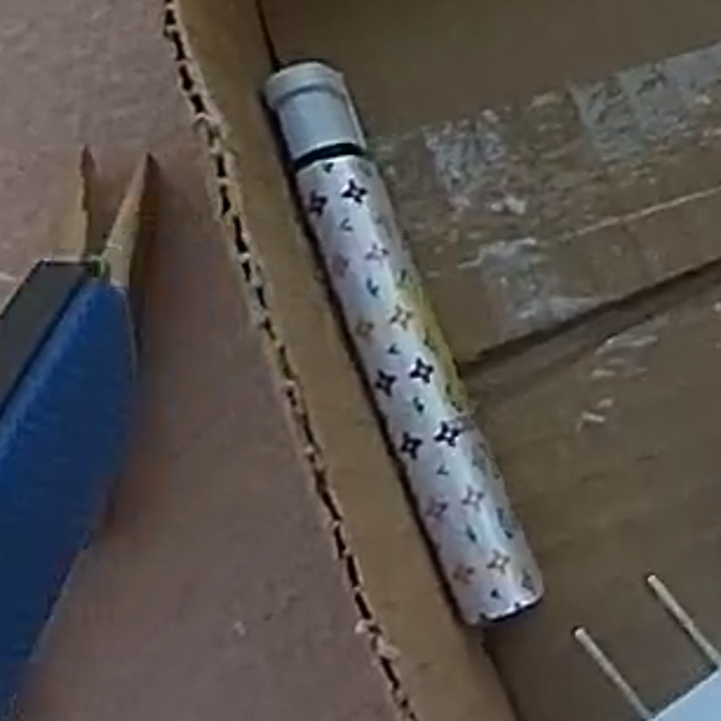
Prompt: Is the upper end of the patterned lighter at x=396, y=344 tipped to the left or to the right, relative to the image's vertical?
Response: left

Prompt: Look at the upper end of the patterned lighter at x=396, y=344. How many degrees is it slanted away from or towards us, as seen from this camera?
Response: 8° away

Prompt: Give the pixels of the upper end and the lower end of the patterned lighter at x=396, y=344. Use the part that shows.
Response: x=293, y=63 and x=509, y=620

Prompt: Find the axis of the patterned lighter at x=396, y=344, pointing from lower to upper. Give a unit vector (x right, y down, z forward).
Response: (-0.34, -0.93, 0.13)

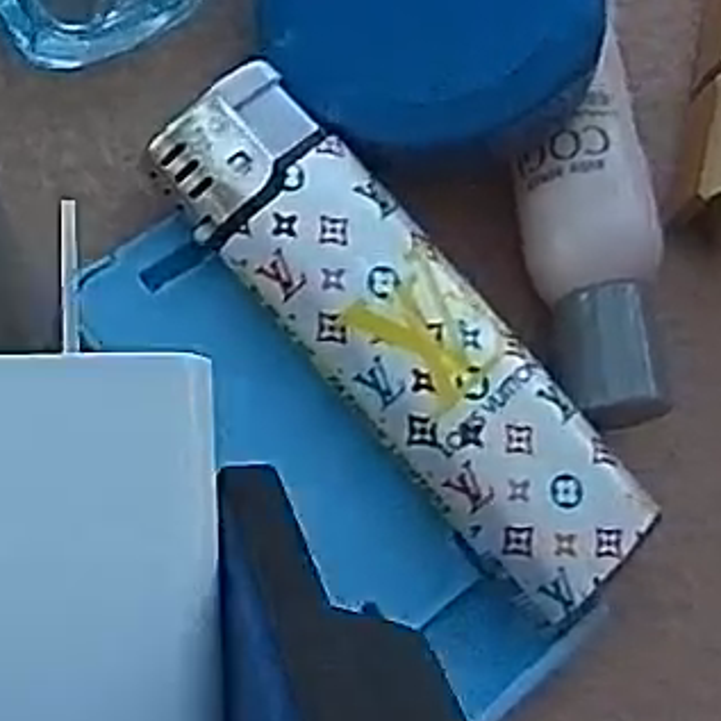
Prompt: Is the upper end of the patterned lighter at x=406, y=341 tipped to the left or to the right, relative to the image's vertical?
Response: left

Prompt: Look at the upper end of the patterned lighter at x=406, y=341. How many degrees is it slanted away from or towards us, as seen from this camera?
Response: 1° away

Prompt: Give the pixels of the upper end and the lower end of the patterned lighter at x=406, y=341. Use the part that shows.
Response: x=201, y=97 and x=605, y=587

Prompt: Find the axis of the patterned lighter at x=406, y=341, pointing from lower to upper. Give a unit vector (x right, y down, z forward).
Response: (-0.64, -0.77, 0.03)

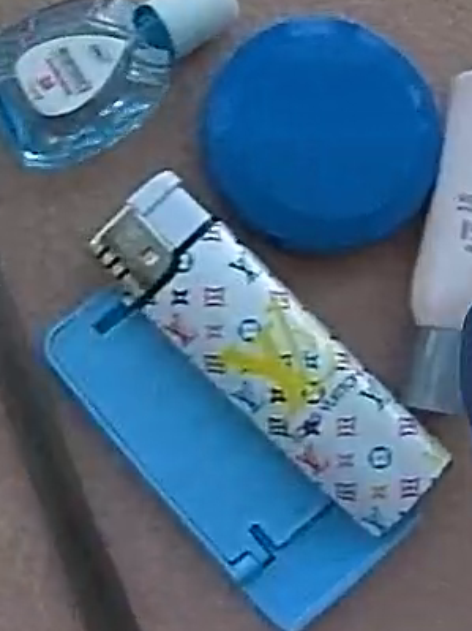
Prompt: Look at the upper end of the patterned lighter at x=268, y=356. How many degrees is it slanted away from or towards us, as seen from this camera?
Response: 5° towards

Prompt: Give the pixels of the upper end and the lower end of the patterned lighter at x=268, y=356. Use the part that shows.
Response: x=121, y=204 and x=418, y=503

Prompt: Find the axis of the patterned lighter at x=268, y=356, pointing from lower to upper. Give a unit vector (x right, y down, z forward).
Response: (-0.69, -0.72, -0.03)

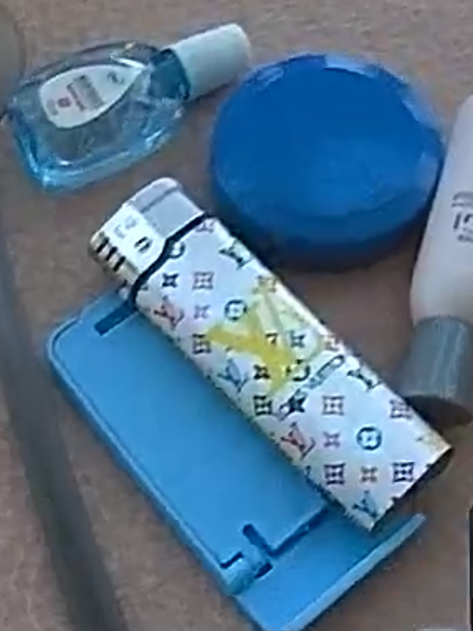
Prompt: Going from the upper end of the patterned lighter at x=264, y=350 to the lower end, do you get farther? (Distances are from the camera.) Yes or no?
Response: no

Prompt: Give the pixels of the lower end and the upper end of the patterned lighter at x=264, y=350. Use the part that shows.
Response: x=407, y=498 and x=125, y=200

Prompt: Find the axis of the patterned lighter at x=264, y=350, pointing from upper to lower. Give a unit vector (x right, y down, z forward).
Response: (0.65, 0.68, -0.35)

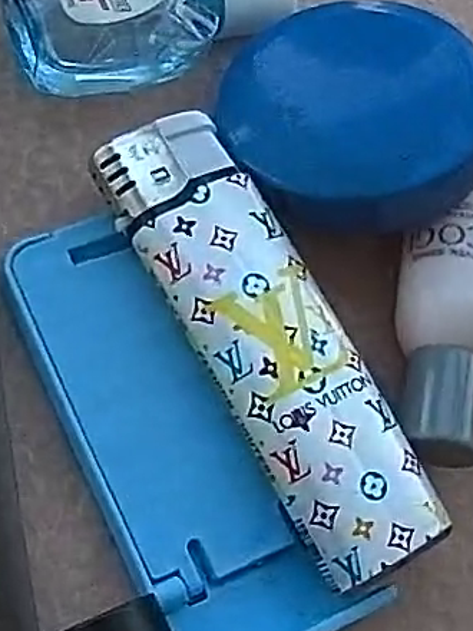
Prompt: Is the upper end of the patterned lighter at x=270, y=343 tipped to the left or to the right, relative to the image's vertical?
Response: left

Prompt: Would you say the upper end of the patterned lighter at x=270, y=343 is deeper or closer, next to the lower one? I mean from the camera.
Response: deeper

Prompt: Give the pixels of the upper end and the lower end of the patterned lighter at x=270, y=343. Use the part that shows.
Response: x=137, y=124 and x=395, y=568

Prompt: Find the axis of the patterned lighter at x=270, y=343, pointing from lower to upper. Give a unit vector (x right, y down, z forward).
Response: (-0.49, -0.84, 0.23)

